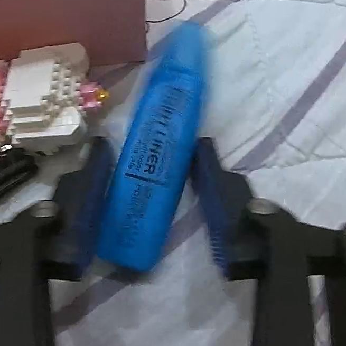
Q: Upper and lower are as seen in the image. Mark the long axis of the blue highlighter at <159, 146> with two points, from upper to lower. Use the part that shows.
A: <194, 23> and <121, 266>
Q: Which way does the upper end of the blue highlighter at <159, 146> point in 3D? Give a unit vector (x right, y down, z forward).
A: x=0.25, y=-0.93, z=0.26
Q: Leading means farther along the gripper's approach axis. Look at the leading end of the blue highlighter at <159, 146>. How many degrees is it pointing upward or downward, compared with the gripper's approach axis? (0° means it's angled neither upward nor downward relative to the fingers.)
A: 42 degrees up
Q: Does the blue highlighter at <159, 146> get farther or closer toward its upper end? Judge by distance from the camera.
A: Farther
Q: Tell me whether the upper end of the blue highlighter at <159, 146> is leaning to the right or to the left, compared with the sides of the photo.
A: Right
